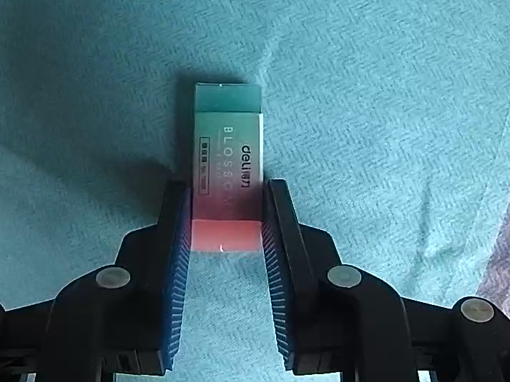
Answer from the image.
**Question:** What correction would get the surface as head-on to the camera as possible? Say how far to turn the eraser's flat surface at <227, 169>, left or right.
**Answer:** 0°

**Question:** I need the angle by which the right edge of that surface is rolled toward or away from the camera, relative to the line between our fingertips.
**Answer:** 1° toward the camera

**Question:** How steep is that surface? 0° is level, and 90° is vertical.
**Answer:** 8°

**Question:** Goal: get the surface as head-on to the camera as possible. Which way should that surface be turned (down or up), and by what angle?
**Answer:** Turn it 4° down

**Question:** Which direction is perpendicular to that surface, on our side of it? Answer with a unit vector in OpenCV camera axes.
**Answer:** [0.06, -0.02, -1.00]

